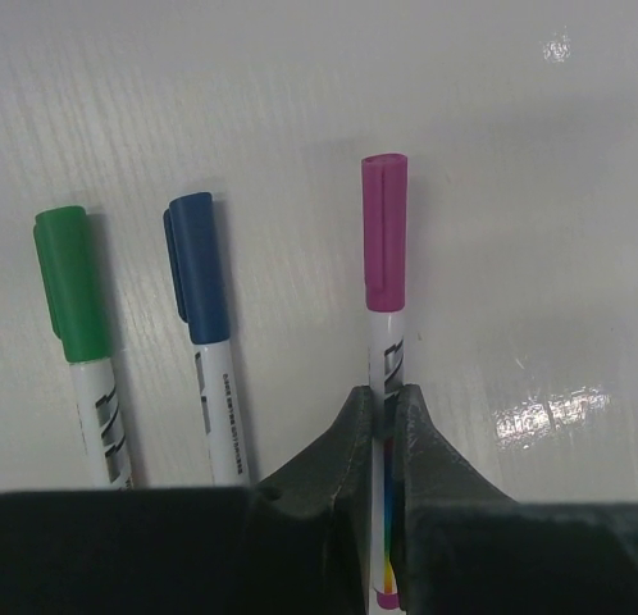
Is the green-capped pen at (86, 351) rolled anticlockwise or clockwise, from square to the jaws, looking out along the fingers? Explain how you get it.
Ends: upper (55, 207); lower (116, 491)
Axis, lower to upper (right, down, forward): (-0.14, -0.98, -0.12)
Fingers: (0.12, -0.73, 0.67)
Result: anticlockwise

